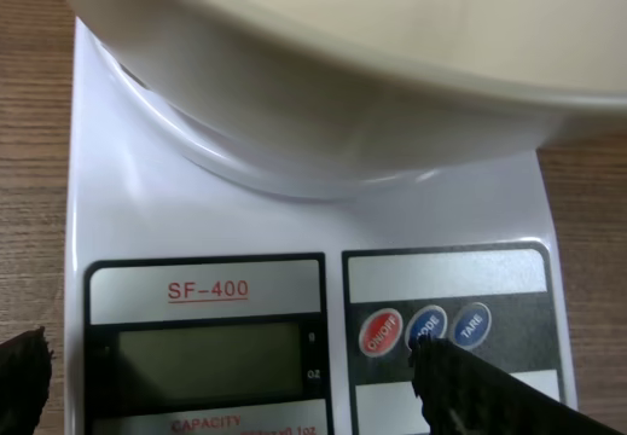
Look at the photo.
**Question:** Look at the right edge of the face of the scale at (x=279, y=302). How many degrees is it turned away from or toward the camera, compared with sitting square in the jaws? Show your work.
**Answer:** Normal (right, down, forward): x=0.29, y=-0.14, z=-0.95
Line between the fingertips: x=0.98, y=0.01, z=0.18
Result: 6° away

